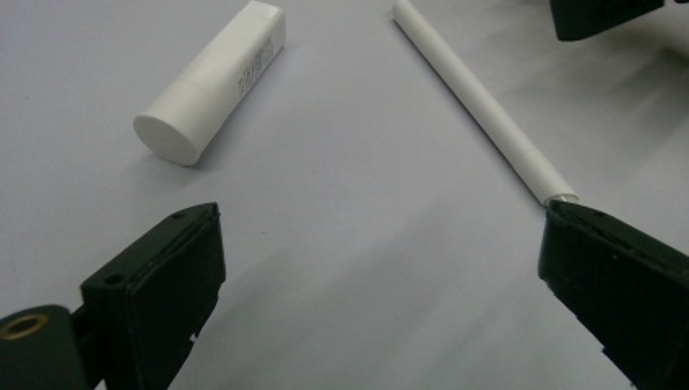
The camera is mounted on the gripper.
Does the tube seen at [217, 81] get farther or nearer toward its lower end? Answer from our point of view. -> Nearer
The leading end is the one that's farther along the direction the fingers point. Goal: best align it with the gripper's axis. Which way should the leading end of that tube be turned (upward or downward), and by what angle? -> Turn it downward by 37°
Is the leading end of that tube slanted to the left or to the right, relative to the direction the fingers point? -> To the right
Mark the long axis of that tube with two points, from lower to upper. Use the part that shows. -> [155, 154] and [279, 8]
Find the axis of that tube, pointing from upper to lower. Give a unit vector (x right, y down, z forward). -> (-0.30, 0.77, -0.56)
